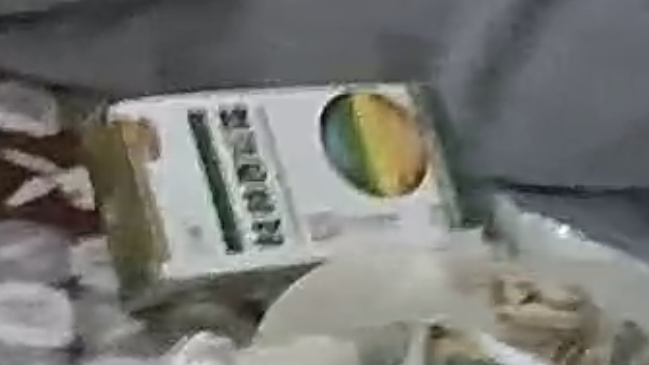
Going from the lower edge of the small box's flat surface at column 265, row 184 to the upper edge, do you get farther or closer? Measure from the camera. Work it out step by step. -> Normal (right, down, forward): [0.46, -0.37, -0.81]
Result: farther
